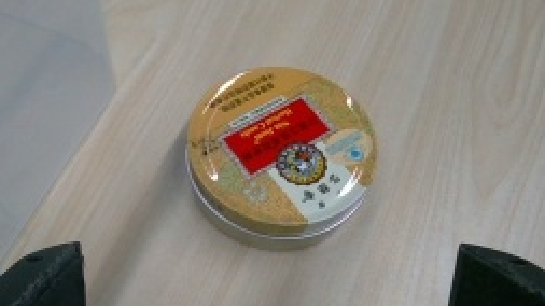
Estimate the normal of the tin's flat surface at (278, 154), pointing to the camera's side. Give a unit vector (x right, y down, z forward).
x=0.12, y=-0.56, z=-0.82
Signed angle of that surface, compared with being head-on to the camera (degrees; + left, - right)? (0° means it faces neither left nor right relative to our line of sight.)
-9
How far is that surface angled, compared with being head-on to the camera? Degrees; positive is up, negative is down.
34
